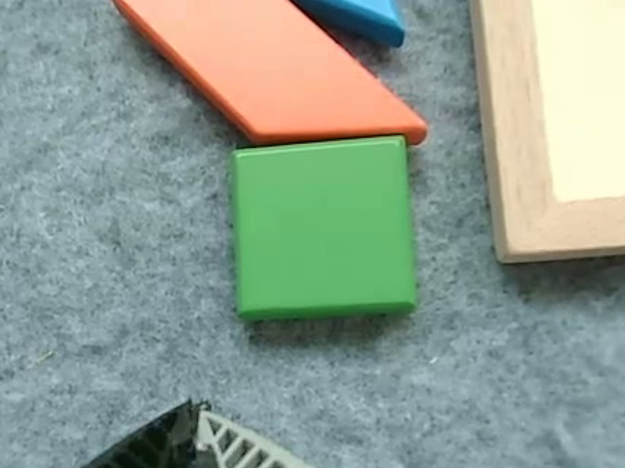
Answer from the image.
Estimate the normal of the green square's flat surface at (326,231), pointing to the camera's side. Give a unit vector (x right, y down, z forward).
[-0.05, -0.25, -0.97]
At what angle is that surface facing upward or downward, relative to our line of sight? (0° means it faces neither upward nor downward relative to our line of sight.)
15 deg upward
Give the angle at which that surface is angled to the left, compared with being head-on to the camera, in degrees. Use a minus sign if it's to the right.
2
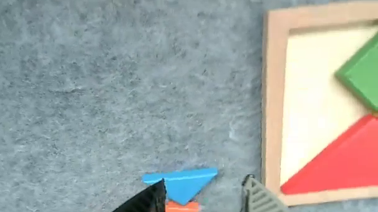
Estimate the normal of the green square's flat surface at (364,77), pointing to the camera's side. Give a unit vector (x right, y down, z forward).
[0.03, 0.29, -0.96]
